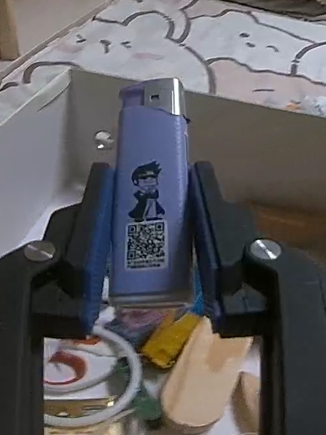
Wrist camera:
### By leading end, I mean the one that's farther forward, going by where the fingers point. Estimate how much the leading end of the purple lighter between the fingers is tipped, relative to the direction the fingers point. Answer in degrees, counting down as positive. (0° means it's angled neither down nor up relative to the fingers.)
-29

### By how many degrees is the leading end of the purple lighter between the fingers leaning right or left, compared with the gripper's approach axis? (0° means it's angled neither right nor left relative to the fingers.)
2 deg right

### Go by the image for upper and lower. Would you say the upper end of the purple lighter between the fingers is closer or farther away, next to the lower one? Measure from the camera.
farther away

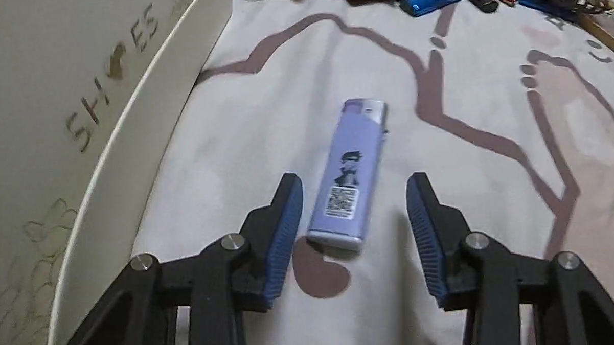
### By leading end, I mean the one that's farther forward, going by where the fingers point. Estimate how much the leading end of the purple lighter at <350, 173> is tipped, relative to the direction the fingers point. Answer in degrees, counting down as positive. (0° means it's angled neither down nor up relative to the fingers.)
-32

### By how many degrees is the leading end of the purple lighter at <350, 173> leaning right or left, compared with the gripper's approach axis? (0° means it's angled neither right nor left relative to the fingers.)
12 deg right

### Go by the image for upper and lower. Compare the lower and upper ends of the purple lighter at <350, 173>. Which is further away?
the upper end

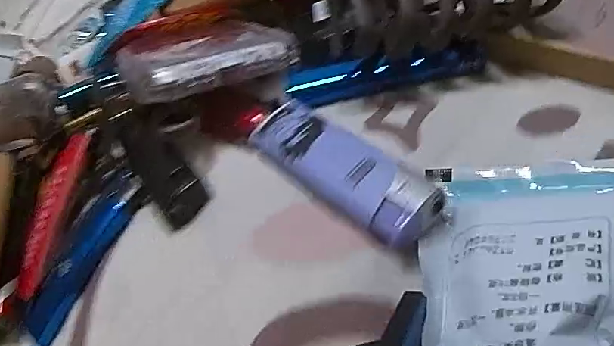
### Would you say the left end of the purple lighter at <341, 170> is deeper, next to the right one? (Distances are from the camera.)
yes

